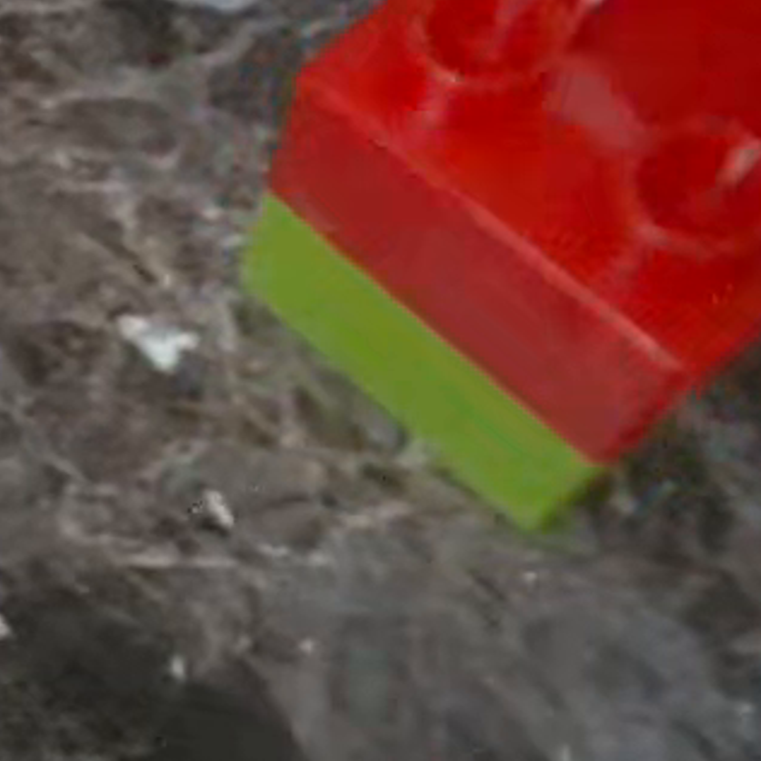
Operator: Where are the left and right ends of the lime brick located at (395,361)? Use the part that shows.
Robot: (237,223) and (569,513)
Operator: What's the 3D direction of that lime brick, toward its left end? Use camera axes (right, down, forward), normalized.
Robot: [-0.70, -0.70, 0.12]
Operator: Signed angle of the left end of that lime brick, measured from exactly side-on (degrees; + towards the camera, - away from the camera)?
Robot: -7
